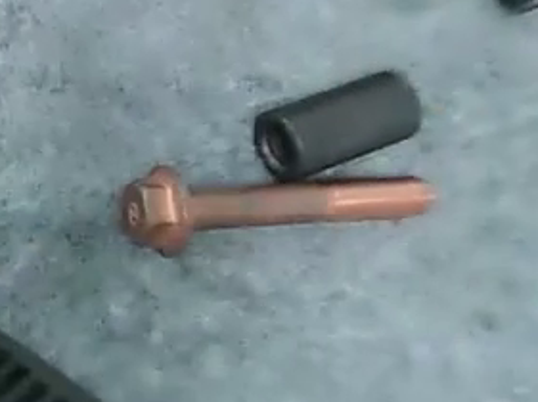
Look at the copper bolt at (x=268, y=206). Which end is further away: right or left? Right
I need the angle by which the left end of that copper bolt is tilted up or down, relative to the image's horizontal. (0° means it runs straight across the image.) 3 degrees down
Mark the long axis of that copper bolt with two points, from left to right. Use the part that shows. (x=120, y=214) and (x=433, y=196)
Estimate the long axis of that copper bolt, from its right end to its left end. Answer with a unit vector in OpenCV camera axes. x=-0.83, y=0.06, z=-0.55
